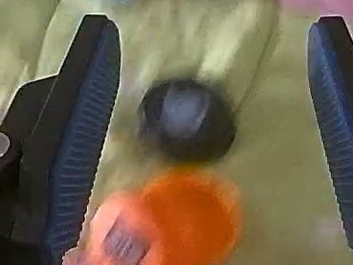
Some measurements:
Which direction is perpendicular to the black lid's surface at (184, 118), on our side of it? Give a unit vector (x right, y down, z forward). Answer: [-0.18, -0.33, -0.93]
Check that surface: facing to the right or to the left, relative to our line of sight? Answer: Left
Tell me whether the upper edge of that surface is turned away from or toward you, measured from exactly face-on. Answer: Away
